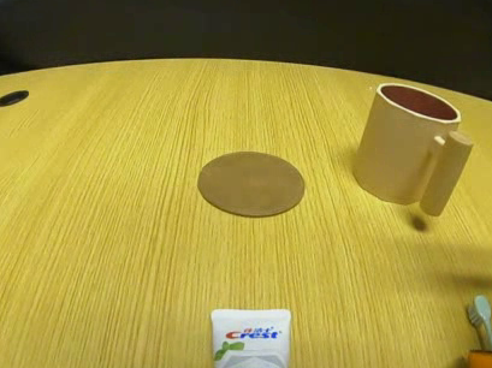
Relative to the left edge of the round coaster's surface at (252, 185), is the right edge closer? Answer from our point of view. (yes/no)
No.
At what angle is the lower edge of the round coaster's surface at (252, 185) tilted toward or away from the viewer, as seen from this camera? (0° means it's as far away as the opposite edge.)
Toward by 51 degrees.
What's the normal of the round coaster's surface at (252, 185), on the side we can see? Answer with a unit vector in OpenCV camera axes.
(0.08, -0.78, -0.62)
